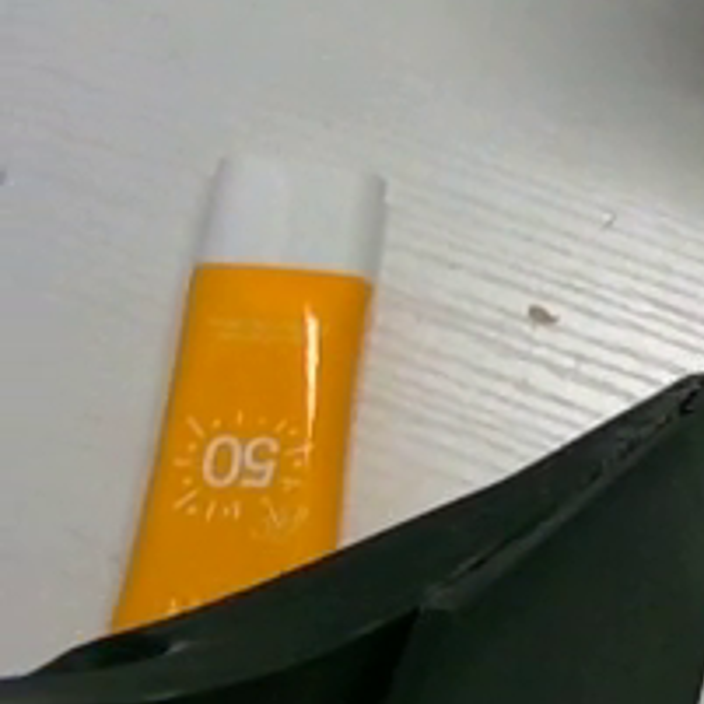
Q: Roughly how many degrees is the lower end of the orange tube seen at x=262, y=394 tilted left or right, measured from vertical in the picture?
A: 11° left
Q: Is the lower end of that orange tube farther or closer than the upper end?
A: Closer
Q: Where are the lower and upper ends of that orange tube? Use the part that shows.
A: x=216, y=634 and x=307, y=166
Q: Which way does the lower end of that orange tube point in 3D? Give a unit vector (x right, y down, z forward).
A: x=-0.14, y=0.96, z=-0.23
